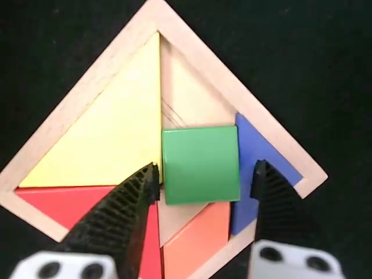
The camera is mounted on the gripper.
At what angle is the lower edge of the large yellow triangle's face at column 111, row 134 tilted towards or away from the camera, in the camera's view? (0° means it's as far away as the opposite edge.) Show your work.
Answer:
Normal (right, down, forward): x=0.08, y=0.30, z=-0.95
Result: 16° away
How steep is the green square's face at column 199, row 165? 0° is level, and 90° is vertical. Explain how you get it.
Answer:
Normal (right, down, forward): x=0.05, y=0.16, z=-0.99
Up: x=0.10, y=0.30, z=-0.95
Result: 9°
